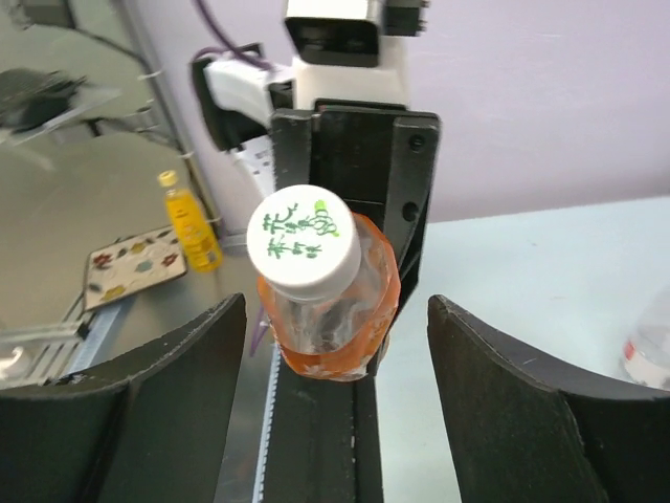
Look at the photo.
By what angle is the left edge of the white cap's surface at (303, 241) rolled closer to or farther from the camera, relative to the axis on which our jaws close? 7 degrees farther.
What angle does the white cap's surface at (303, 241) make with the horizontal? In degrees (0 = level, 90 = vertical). 32 degrees.
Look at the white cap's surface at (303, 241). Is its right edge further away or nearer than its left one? Nearer.
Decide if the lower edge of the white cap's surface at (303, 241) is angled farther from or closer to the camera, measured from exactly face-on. Closer.
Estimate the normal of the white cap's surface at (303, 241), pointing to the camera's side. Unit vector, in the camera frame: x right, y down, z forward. x=-0.14, y=-0.30, z=-0.94
